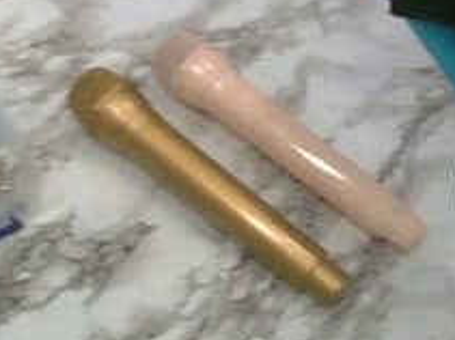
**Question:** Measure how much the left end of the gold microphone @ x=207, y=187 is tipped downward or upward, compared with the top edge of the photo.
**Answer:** Up by 39°

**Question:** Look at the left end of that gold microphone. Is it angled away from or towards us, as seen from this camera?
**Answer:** Away

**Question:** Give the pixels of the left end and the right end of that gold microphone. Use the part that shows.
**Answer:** x=75, y=82 and x=342, y=294

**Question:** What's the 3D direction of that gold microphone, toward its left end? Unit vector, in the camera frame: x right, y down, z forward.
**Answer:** (-0.77, -0.60, 0.22)

